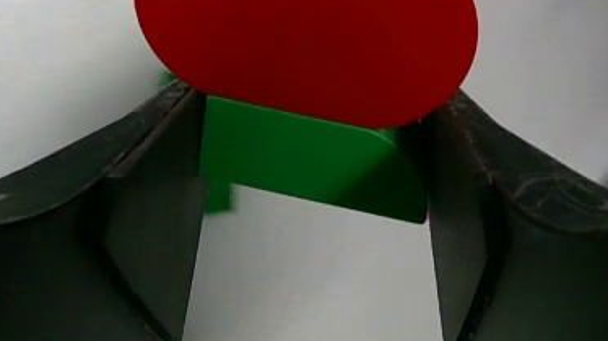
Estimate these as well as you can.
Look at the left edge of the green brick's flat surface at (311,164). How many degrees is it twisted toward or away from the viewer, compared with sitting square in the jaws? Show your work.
Normal (right, down, forward): x=-0.13, y=0.58, z=-0.80
Line between the fingertips: x=1.00, y=0.01, z=-0.07
Result: 4° away
